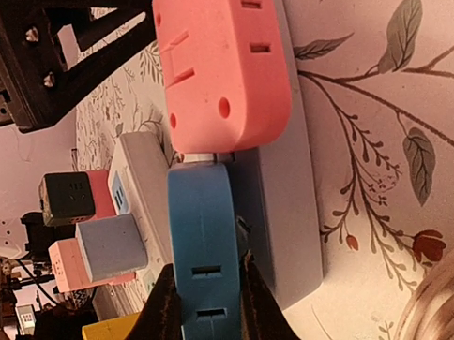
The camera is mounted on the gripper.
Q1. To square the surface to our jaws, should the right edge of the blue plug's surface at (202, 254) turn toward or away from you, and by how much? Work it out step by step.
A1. Normal (right, down, forward): (0.03, 0.04, -1.00)
Line between the fingertips: (1.00, -0.03, 0.05)
Result: turn it 1° away from me

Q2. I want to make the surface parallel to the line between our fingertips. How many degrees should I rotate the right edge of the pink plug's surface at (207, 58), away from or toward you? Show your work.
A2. Normal (right, down, forward): (-0.82, 0.19, -0.53)
Line between the fingertips: (1.00, -0.03, 0.05)
Result: turn it 59° away from me

